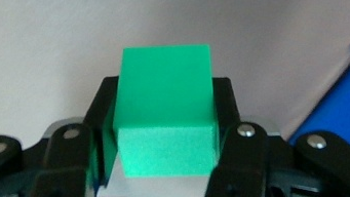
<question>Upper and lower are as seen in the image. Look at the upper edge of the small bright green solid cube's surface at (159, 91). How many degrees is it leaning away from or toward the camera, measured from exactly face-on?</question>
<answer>39° away from the camera</answer>
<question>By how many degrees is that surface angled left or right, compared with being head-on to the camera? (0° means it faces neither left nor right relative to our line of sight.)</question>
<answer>4° left</answer>
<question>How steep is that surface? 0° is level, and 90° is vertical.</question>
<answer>86°</answer>
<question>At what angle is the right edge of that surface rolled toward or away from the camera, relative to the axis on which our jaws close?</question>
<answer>0°</answer>
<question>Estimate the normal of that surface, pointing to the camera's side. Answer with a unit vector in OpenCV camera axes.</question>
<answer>(-0.03, -0.61, -0.79)</answer>
